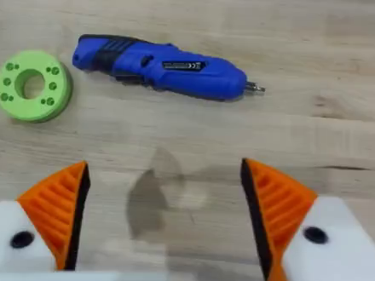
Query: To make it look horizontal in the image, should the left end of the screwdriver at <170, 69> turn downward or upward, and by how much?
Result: Turn it down by 12 degrees.
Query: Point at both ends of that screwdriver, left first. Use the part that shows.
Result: <74, 48> and <265, 90>
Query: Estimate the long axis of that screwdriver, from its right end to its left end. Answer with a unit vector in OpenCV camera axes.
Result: (-0.97, -0.25, 0.06)
